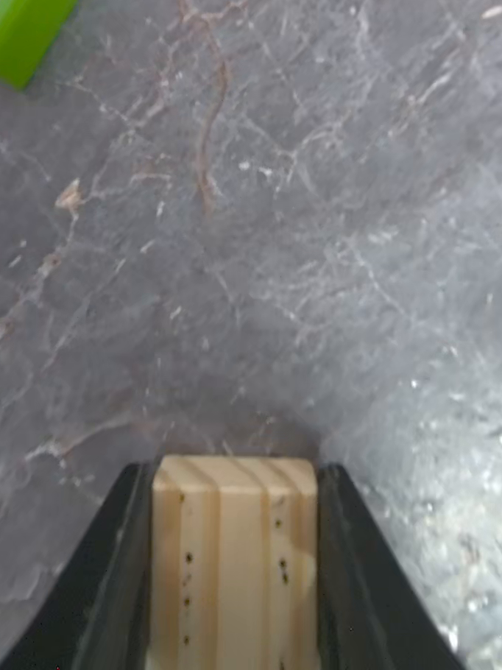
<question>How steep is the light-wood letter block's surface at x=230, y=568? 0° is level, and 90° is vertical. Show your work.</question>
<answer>Normal (right, down, forward): x=0.02, y=0.01, z=-1.00
Up: x=-0.03, y=0.15, z=-0.99
Result: 8°</answer>
